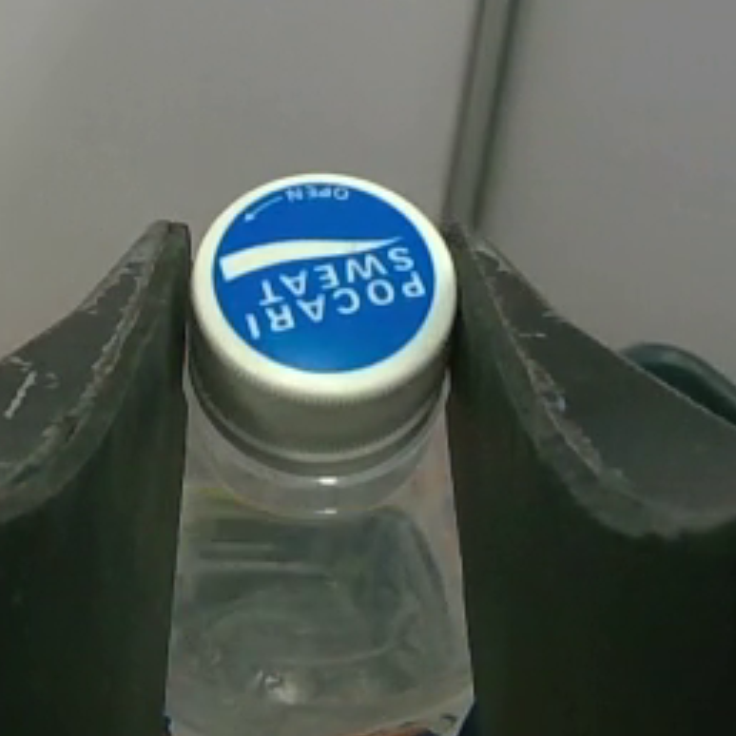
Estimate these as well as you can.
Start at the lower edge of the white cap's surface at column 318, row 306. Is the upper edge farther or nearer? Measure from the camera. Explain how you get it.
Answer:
Normal (right, down, forward): x=0.08, y=-0.44, z=-0.89
Result: Farther
